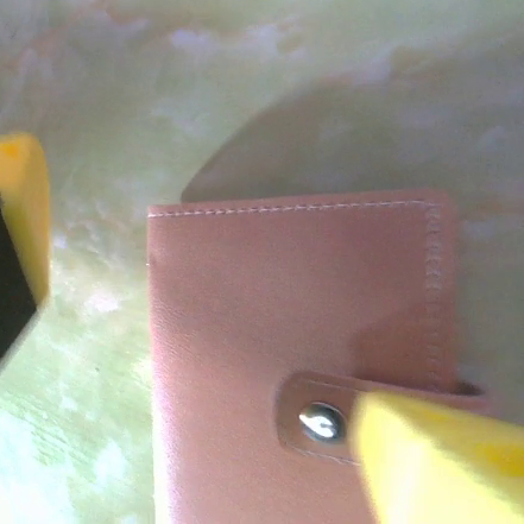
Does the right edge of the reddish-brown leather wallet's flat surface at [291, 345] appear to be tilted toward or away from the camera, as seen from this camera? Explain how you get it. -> Normal (right, down, forward): [-0.27, 0.07, -0.96]
Result: toward the camera
